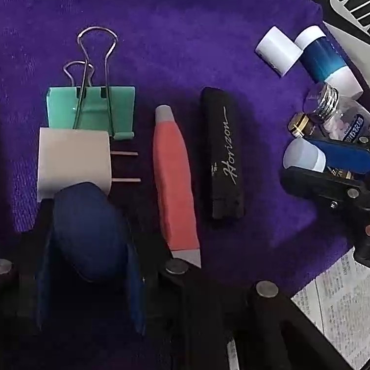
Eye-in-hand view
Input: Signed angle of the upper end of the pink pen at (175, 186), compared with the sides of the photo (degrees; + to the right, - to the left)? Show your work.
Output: Ends: upper (162, 105); lower (183, 268)
Result: -7
